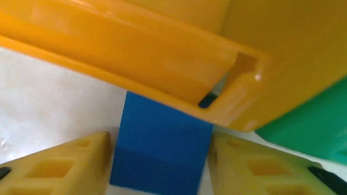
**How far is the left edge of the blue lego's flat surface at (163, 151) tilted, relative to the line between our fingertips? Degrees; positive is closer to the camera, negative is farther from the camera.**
-3

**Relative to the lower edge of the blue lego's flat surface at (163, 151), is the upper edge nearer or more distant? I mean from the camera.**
nearer

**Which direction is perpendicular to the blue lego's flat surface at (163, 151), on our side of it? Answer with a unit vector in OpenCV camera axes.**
x=0.02, y=0.19, z=-0.98

